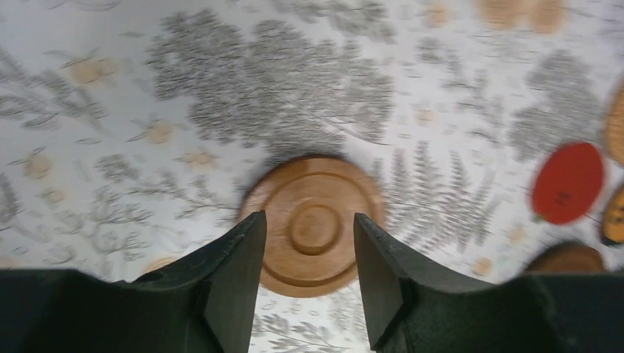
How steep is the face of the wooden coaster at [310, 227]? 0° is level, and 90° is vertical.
1°
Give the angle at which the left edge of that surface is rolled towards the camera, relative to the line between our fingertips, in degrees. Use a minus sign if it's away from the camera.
14
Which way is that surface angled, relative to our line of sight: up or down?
Down
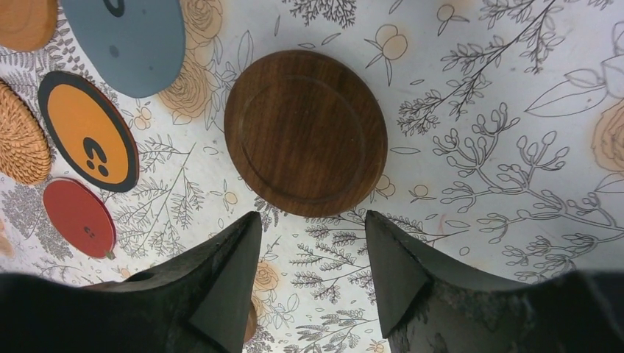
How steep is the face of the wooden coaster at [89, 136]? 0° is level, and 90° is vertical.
0°
